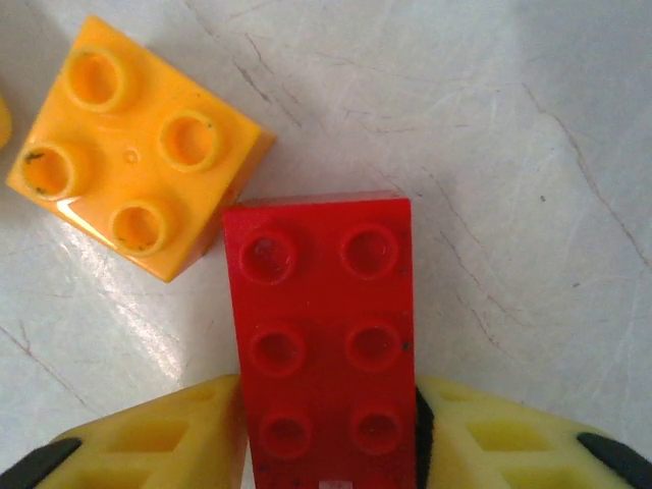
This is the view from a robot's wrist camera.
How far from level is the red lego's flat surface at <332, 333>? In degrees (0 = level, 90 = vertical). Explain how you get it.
Normal (right, down, forward): x=0.01, y=0.20, z=-0.98
Up: x=0.00, y=0.20, z=-0.98
Result: 0°
